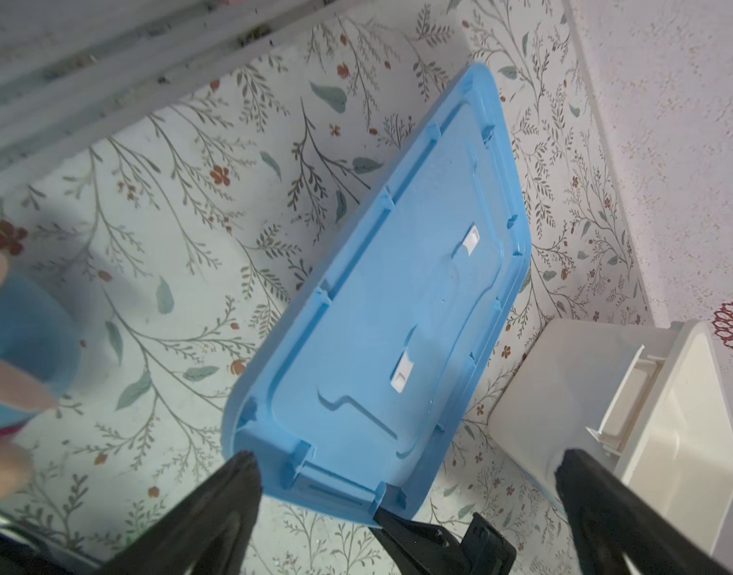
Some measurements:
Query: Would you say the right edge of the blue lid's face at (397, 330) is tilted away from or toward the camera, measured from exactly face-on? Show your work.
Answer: Normal (right, down, forward): (0.65, 0.23, -0.73)
Result: Away.
